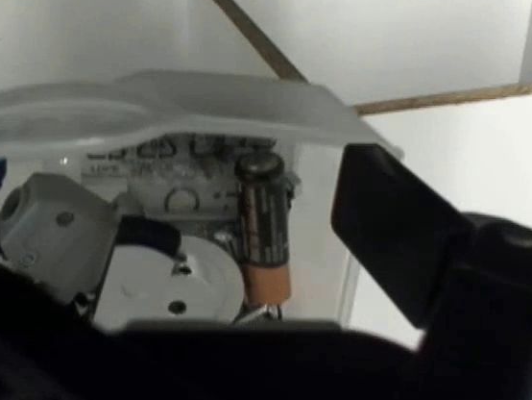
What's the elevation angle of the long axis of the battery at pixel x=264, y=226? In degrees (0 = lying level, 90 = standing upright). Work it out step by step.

Ends: lower x=267, y=305; upper x=260, y=150
Axis, upper to lower (right, down, forward): x=0.01, y=0.88, z=0.47
Up: x=0.29, y=0.52, z=-0.81
Result: 5 deg

